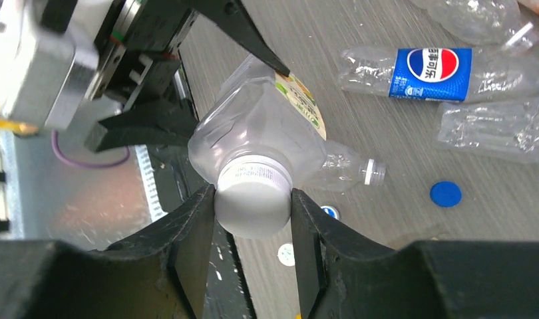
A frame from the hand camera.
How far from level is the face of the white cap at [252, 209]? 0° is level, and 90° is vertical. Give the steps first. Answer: Normal (right, down, forward): [0.00, 0.46, -0.89]
Up: [-0.33, -0.14, -0.93]
Result: 40°
